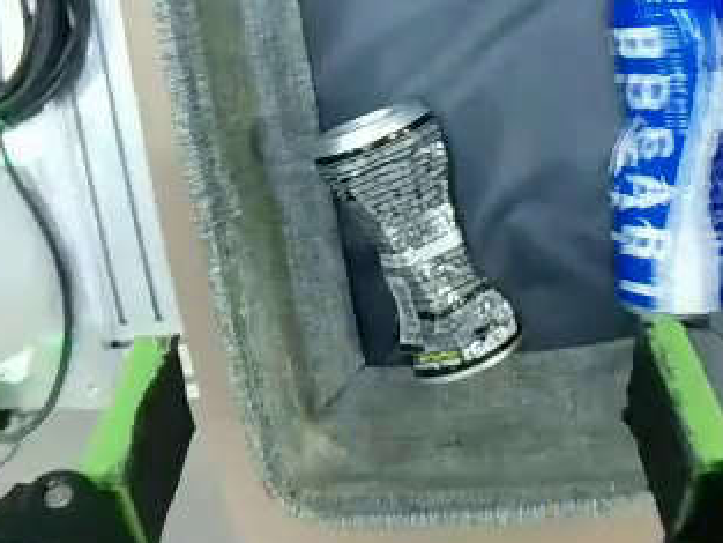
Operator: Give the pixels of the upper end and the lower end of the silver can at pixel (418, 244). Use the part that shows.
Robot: (362, 114) and (474, 373)
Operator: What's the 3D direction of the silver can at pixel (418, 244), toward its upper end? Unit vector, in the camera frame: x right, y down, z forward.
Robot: x=-0.39, y=-0.88, z=-0.27
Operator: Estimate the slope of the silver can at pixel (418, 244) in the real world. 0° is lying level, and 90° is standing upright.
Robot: 5 degrees
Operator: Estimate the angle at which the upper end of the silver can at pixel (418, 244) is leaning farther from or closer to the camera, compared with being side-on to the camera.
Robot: closer by 16 degrees
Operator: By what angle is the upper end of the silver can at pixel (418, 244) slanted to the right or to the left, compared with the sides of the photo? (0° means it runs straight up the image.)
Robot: left by 23 degrees
